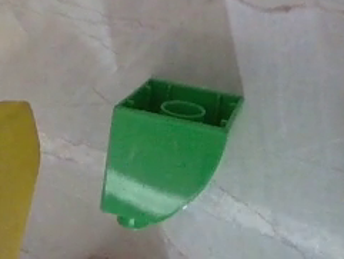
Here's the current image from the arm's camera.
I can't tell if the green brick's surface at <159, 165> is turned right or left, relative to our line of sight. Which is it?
Left.
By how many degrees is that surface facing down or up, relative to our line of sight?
23° down.
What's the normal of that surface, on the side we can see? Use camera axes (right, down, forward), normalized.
(-0.26, 0.33, -0.91)
